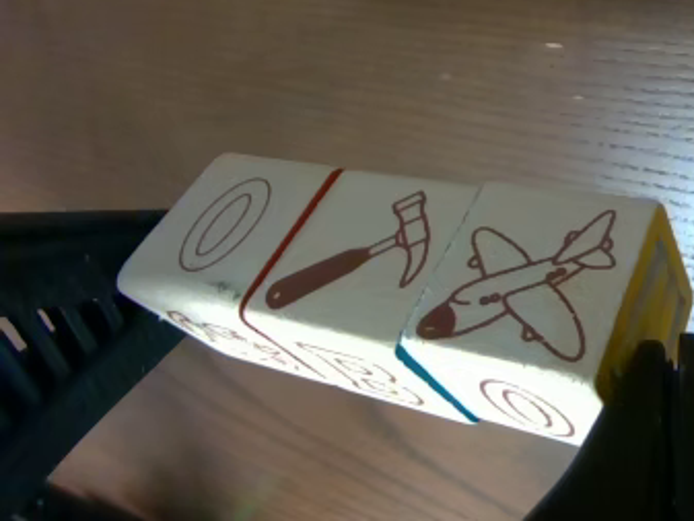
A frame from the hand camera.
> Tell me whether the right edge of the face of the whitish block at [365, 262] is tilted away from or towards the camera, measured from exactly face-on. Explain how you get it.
Normal (right, down, forward): (-0.48, -0.57, -0.66)
Result: towards the camera
